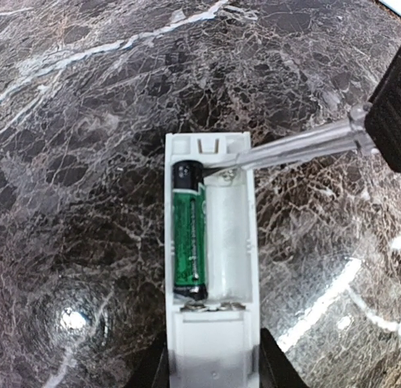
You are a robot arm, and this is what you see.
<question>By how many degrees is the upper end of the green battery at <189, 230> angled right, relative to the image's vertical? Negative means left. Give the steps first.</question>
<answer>Ends: upper <188, 160>; lower <191, 300>
Result: -1</answer>
